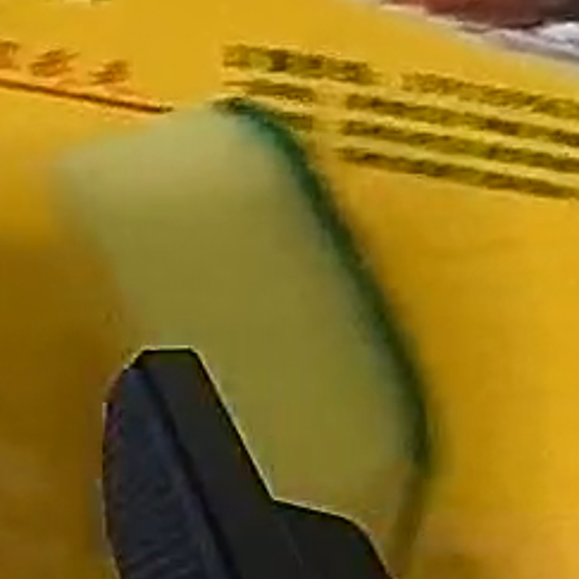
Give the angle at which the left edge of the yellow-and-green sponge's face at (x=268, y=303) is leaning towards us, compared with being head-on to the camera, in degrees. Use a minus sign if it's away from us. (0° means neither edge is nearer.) -2
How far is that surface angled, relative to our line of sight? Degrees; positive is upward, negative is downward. 27
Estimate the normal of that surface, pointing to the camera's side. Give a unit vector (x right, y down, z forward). x=-0.01, y=-0.46, z=-0.89
